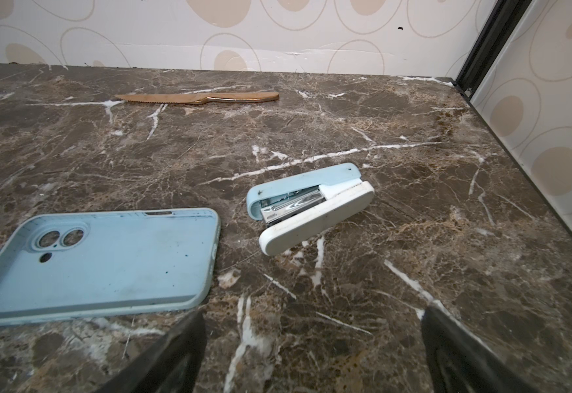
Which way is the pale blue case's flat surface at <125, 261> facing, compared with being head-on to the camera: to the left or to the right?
Left.
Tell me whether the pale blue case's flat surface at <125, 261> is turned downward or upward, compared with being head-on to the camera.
Up.
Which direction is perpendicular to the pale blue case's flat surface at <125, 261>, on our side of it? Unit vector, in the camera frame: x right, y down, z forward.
(-0.08, -0.58, -0.81)
